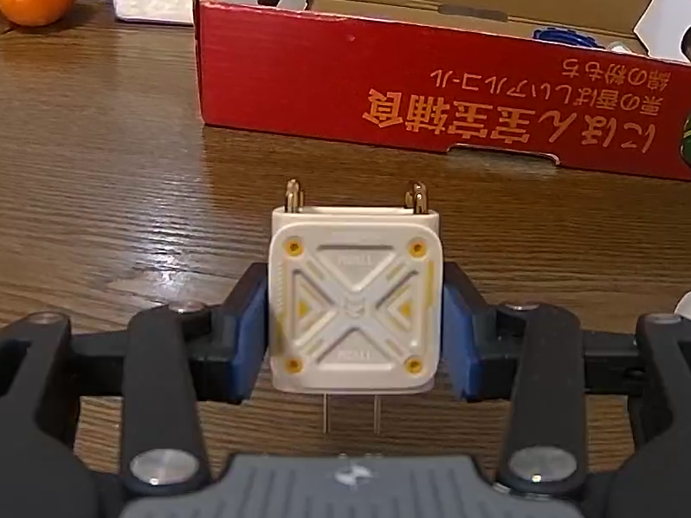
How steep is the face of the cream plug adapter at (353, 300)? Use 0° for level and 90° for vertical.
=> 58 degrees
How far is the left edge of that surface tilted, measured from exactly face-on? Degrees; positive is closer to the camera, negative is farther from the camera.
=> 3
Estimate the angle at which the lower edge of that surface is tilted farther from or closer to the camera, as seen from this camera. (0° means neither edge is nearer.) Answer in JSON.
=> {"direction": "farther", "degrees": 14}
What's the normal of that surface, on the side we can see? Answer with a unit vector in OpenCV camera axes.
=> (0.03, 0.18, -0.98)
